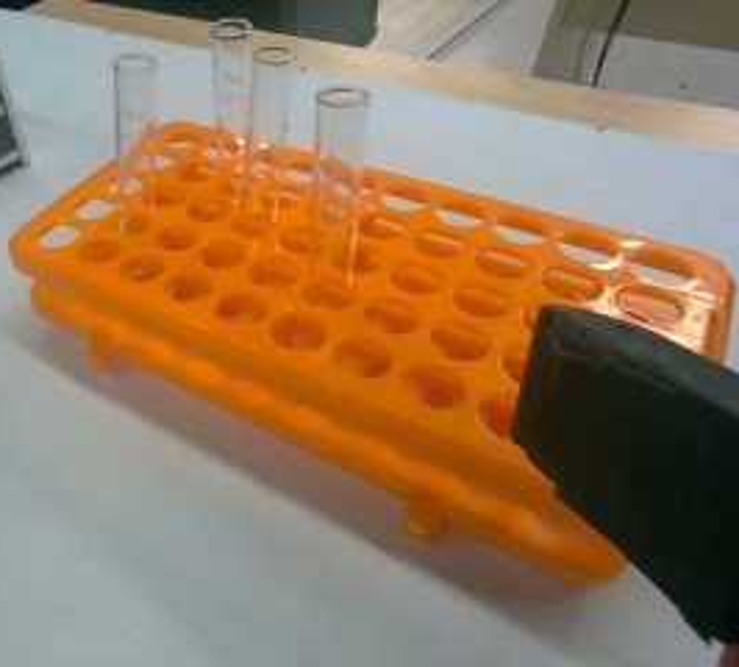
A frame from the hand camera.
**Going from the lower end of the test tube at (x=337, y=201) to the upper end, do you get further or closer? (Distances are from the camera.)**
Closer.

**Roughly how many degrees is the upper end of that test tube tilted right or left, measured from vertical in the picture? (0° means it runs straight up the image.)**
4 deg right.

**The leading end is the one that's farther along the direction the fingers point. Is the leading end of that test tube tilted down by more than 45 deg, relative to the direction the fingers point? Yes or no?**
Yes.

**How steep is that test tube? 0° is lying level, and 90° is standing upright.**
85 deg.

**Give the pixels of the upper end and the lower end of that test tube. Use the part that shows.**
(x=345, y=87) and (x=329, y=307)

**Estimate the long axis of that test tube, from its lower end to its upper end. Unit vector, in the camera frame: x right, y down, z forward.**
(0.10, -0.75, -0.65)

